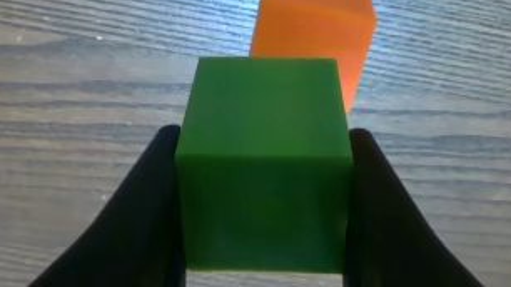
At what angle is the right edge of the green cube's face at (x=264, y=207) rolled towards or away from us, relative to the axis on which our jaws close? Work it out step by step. Normal (right, down, forward): x=-0.06, y=0.53, z=-0.85
Line between the fingertips: x=1.00, y=0.03, z=-0.01
Result: 2 degrees towards
